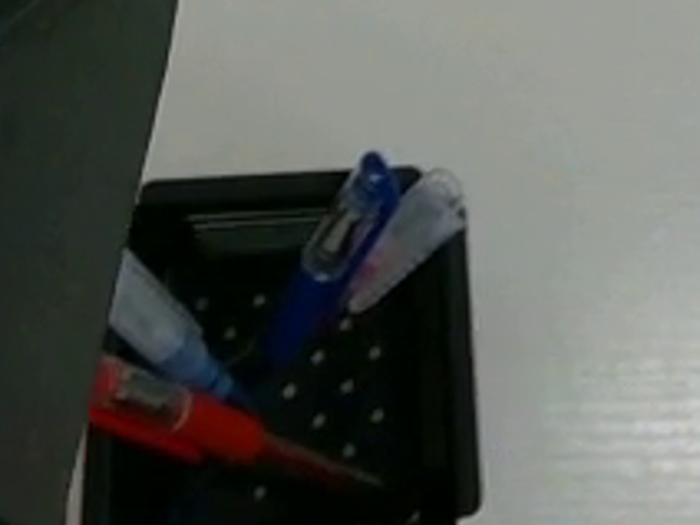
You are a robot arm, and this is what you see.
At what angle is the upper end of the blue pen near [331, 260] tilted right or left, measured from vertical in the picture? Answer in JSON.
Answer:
{"direction": "right", "degrees": 30}
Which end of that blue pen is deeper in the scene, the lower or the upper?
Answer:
lower
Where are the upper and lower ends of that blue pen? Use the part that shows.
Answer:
[388, 161] and [271, 365]
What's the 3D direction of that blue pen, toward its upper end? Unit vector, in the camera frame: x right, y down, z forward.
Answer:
[0.38, -0.63, -0.68]
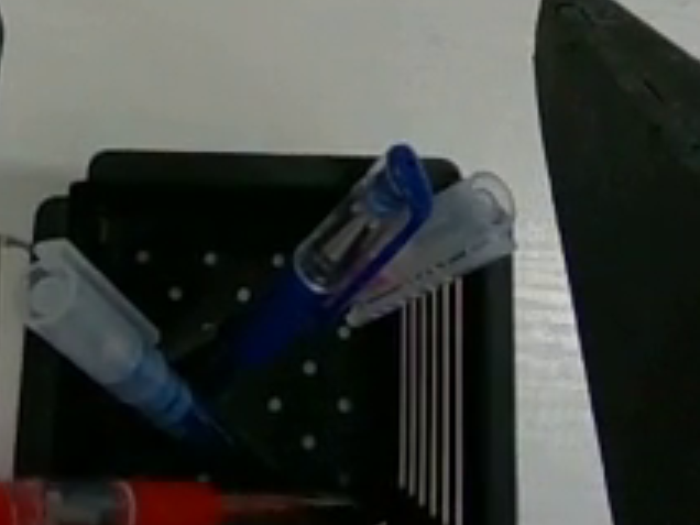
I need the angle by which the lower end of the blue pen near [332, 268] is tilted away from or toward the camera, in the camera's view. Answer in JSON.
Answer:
{"direction": "away", "degrees": 47}
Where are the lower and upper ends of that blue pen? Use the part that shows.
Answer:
[230, 373] and [429, 167]
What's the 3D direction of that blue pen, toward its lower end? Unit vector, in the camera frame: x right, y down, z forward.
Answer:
[-0.50, 0.49, 0.71]
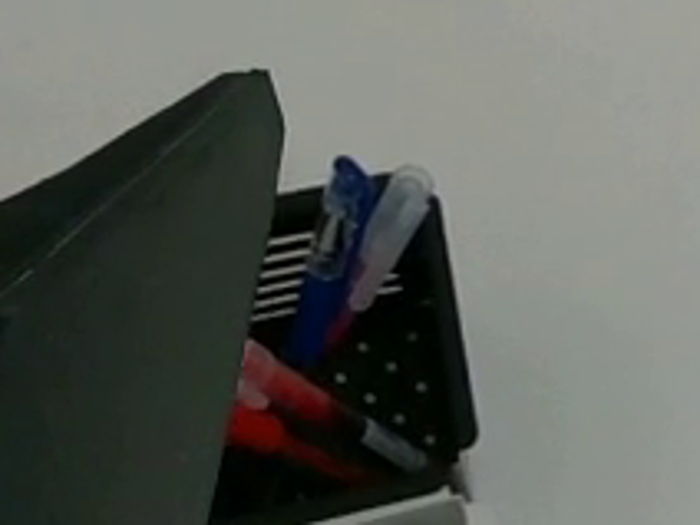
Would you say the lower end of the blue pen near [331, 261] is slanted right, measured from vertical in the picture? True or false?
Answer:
false
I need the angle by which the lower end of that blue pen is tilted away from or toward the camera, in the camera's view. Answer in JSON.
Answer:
{"direction": "away", "degrees": 37}
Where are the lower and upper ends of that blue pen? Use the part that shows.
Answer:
[301, 366] and [359, 160]
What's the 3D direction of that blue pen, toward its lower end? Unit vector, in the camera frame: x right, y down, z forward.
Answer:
[-0.22, 0.77, 0.60]
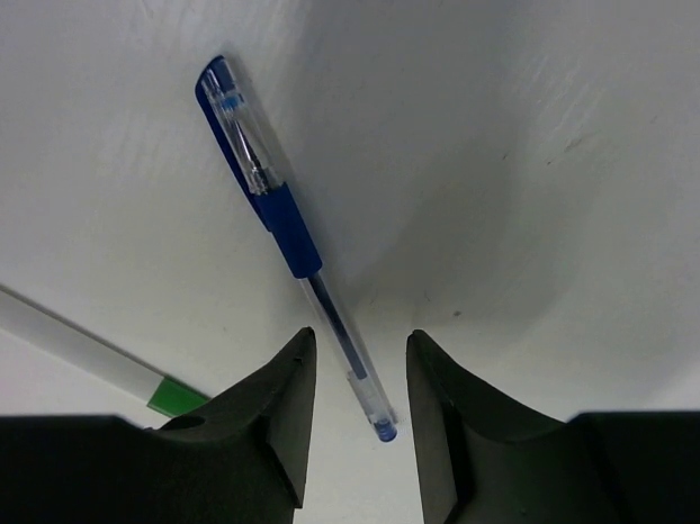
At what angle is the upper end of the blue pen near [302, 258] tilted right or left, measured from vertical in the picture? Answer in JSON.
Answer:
{"direction": "left", "degrees": 28}
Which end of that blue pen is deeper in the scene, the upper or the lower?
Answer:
lower
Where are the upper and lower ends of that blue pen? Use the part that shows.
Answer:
[201, 64] and [396, 437]
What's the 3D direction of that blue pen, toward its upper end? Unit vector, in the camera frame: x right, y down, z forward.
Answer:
[-0.37, -0.81, -0.47]
